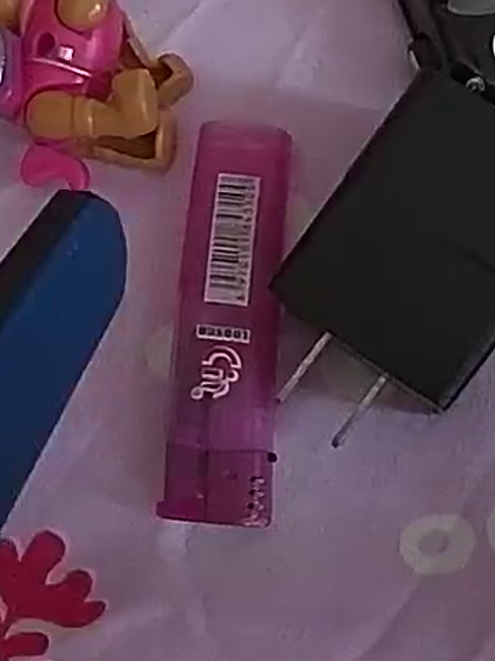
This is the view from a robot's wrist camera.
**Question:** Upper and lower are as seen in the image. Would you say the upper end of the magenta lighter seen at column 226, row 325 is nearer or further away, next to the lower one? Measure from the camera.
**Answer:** Further away.

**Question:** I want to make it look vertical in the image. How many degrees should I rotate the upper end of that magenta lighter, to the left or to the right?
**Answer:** Turn it to the left by 3 deg.

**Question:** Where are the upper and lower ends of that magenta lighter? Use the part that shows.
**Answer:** column 242, row 122 and column 219, row 526

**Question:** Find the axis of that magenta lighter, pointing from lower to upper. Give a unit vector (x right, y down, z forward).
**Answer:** [0.07, -0.98, 0.19]

